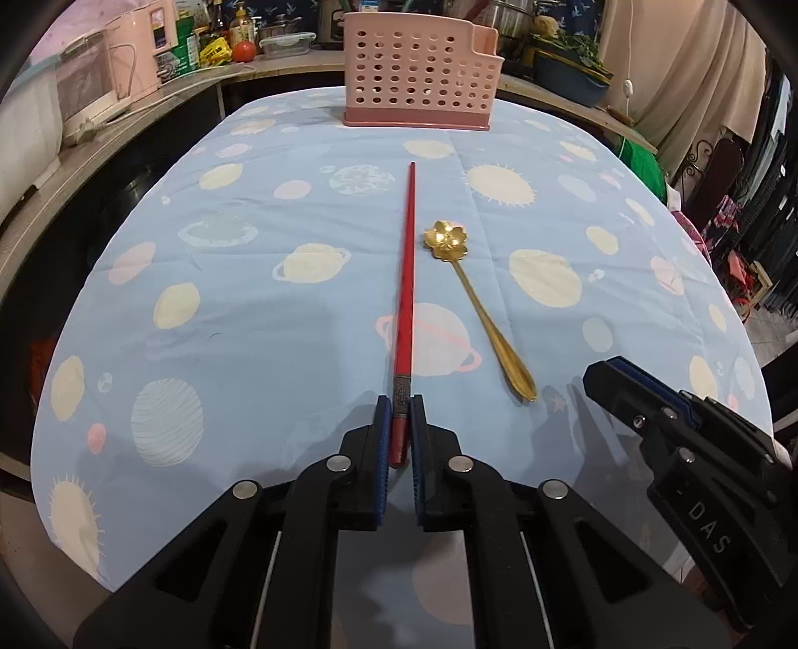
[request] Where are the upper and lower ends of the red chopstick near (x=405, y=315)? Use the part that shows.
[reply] (x=412, y=162) and (x=397, y=467)
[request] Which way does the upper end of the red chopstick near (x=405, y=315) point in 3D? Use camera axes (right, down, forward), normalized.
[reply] [0.05, -0.83, 0.56]
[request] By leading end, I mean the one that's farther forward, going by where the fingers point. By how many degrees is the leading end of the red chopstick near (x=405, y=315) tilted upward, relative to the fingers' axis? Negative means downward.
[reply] 41
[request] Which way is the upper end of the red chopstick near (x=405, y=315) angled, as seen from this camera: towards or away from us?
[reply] away
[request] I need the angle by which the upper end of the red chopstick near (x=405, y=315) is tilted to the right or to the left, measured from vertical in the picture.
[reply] 3 degrees right
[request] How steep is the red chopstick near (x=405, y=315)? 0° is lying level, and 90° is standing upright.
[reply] 0 degrees
